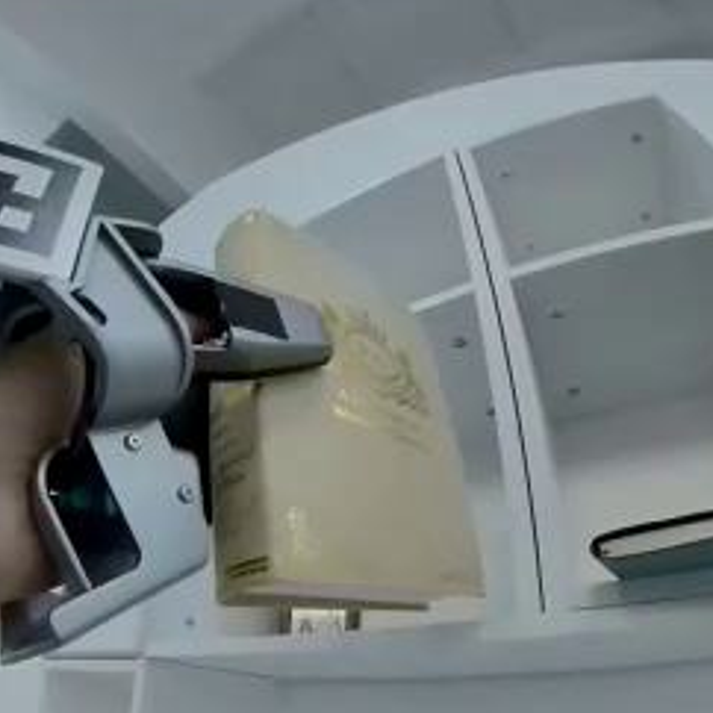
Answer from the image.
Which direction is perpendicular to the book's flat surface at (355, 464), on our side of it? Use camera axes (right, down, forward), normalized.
x=0.71, y=-0.48, z=-0.52
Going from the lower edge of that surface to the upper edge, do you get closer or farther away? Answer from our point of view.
Farther away.
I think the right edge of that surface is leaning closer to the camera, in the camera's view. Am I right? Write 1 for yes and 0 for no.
0
